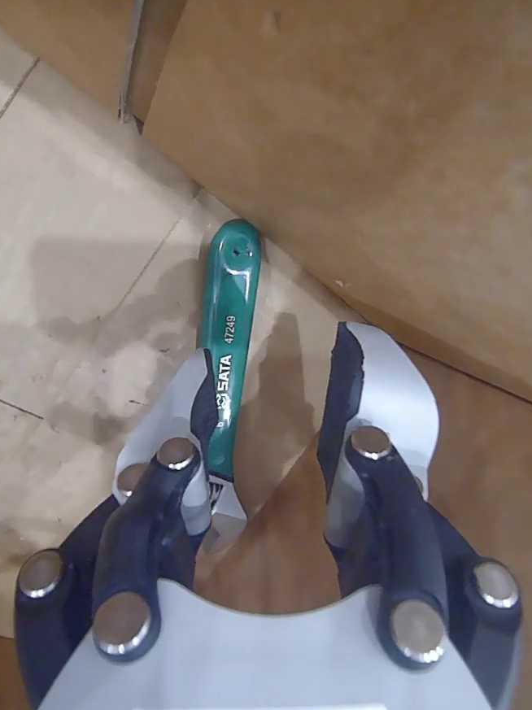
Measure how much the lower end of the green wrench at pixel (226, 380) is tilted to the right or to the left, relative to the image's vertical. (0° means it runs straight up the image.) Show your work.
Ends: lower (219, 550); upper (233, 218)
Result: 3 degrees to the left
